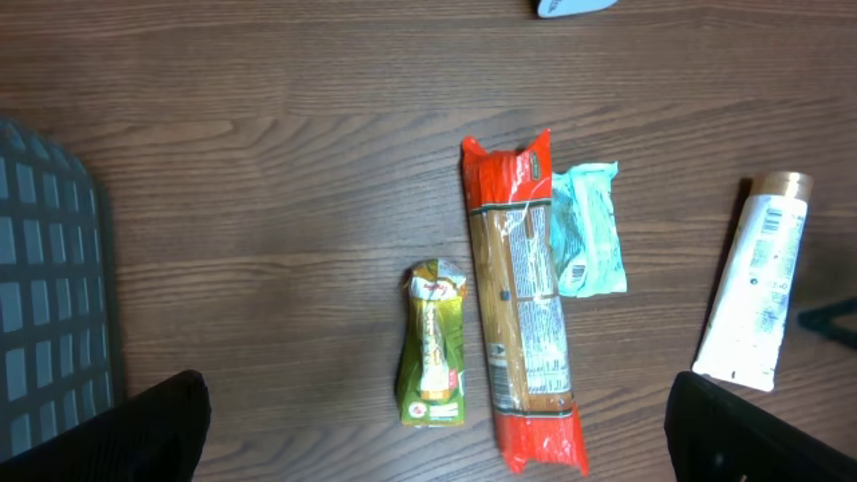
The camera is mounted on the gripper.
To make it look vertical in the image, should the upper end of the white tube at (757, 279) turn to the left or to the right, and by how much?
Turn it 13 degrees to the left.
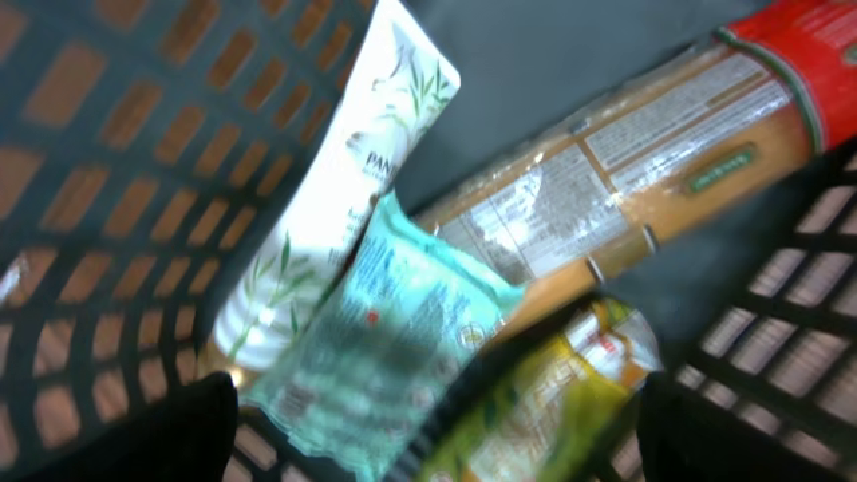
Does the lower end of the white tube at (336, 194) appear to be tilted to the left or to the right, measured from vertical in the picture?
To the left.
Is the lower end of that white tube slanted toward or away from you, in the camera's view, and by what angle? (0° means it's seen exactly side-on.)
5 degrees away from me.
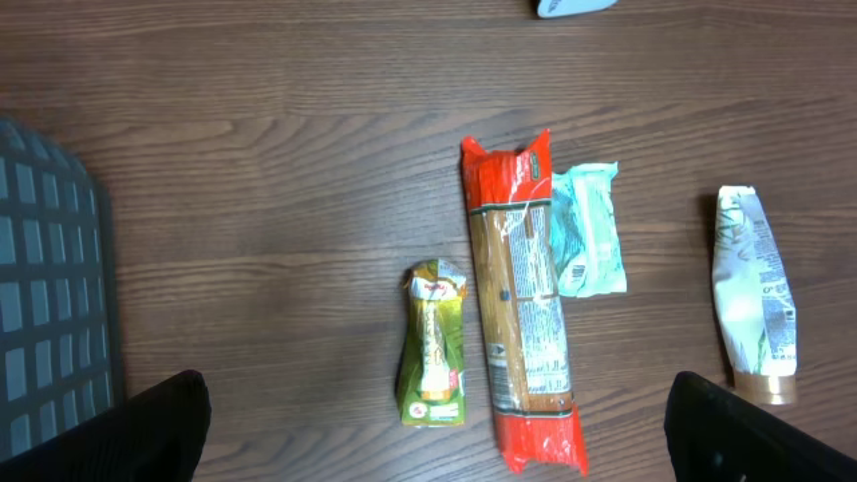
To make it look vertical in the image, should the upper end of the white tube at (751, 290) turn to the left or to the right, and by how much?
Turn it 10 degrees to the right.
